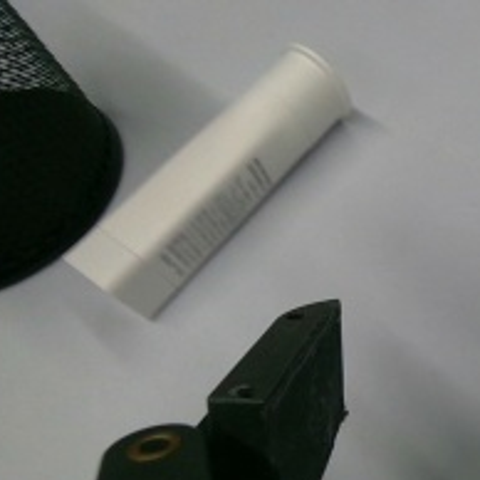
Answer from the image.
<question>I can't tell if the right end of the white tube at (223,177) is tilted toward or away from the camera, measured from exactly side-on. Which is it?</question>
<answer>away</answer>
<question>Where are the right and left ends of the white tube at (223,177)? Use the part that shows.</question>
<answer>(333,71) and (106,291)</answer>
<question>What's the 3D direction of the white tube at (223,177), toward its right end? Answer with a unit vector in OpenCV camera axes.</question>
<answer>(0.67, -0.73, 0.13)</answer>
